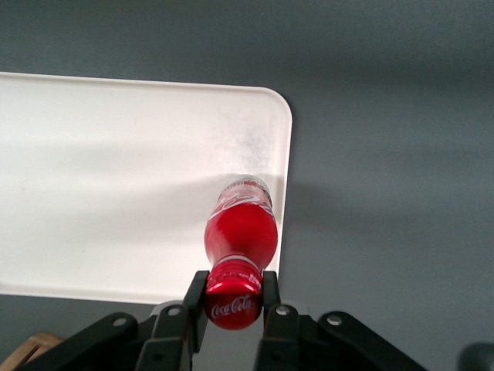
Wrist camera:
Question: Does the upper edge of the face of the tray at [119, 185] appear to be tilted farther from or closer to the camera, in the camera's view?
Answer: closer to the camera

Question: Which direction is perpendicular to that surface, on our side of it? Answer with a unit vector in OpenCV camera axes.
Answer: x=-0.03, y=0.25, z=-0.97

